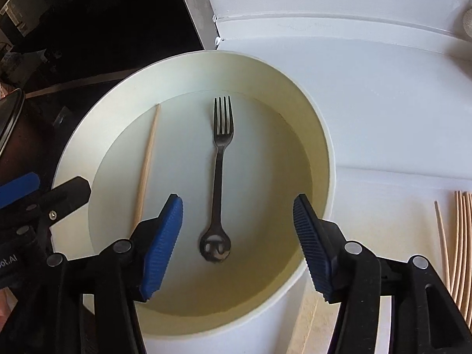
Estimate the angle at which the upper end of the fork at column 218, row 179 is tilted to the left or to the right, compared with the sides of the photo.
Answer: To the right by 5°.
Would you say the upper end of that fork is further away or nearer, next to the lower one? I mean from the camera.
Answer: Further away.
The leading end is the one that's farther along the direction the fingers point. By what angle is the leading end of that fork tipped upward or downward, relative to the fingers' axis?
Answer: Upward by 45°.
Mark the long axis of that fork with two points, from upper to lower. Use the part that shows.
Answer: column 225, row 95 and column 212, row 262
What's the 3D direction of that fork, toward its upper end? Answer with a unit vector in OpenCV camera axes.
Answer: x=0.05, y=-0.93, z=0.38
